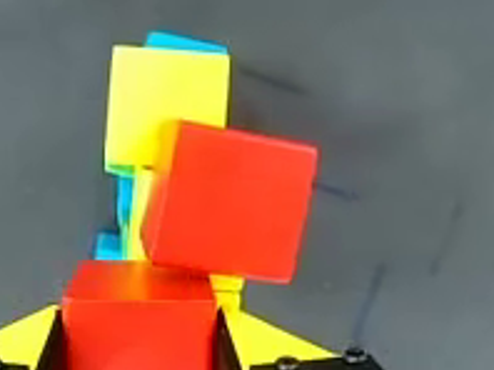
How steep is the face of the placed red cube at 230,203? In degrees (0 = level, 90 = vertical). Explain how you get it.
Normal (right, down, forward): [0.21, 0.21, -0.95]
Up: [0.23, 0.11, -0.97]
Result: 6°
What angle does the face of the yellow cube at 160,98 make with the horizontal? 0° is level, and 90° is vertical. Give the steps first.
Normal (right, down, forward): [0.25, 0.15, -0.96]
Up: [0.23, 0.11, -0.97]
Result: 2°
